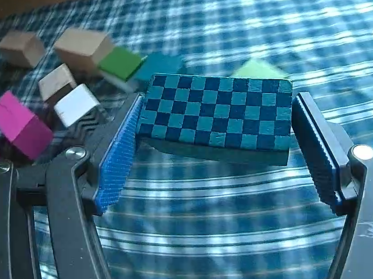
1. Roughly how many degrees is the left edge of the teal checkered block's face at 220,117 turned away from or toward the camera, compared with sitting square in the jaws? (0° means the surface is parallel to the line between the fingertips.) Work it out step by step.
Normal (right, down, forward): (-0.25, -0.32, -0.91)
Line between the fingertips: (0.99, 0.03, -0.12)
Result: 9° away
